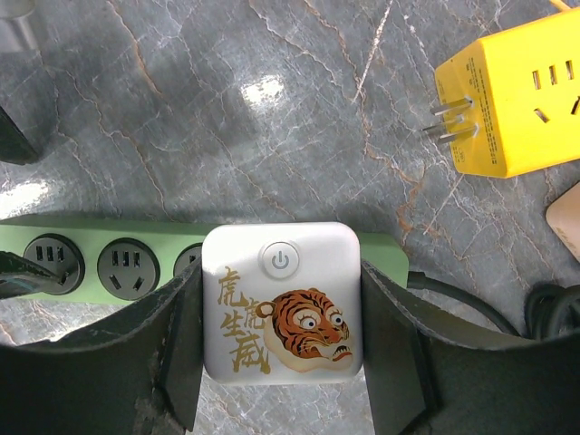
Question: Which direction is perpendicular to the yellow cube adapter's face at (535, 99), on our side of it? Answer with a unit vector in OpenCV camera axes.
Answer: [-0.07, 0.17, -0.98]

